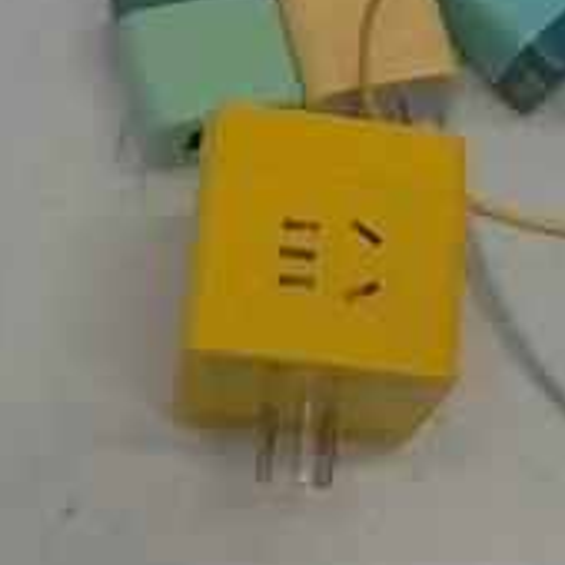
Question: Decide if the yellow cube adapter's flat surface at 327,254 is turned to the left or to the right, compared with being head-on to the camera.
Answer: to the right

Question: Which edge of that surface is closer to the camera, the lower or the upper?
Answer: the lower edge

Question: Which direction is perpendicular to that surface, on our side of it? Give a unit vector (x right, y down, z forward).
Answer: (0.11, -0.35, -0.93)

